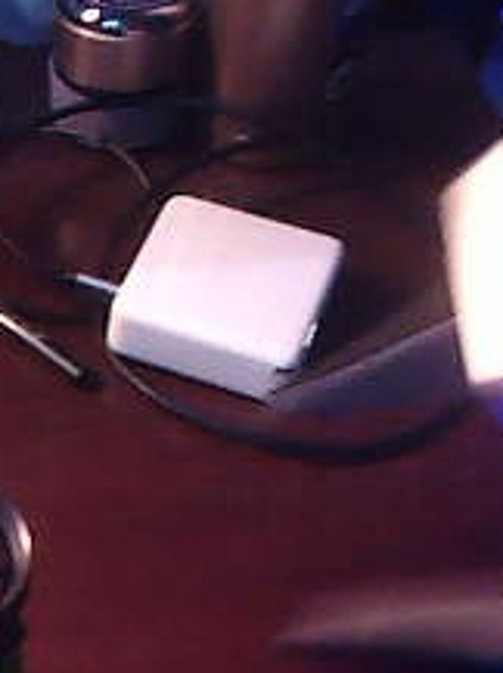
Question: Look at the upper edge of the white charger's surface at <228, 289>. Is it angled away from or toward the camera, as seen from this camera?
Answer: away

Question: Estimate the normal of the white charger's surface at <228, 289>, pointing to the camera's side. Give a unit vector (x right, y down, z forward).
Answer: x=0.15, y=-0.70, z=-0.70

